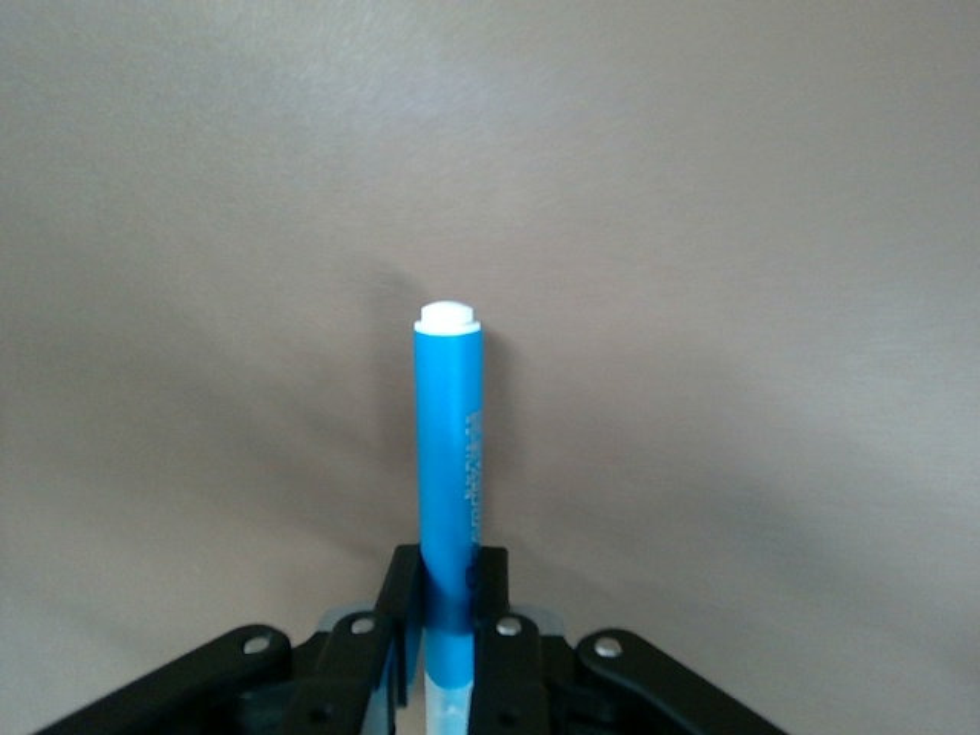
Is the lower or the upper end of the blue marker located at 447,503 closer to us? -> Upper.
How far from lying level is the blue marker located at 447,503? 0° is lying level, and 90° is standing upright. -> 6 deg.
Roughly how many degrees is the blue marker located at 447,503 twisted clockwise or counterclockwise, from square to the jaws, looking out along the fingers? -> Clockwise by 2 deg.
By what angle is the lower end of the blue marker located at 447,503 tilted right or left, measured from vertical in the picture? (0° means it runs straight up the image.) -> 0 deg.
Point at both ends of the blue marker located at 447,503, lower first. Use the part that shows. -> 448,734 and 447,302
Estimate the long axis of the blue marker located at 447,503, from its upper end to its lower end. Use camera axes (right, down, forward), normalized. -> (-0.02, 0.96, 0.30)
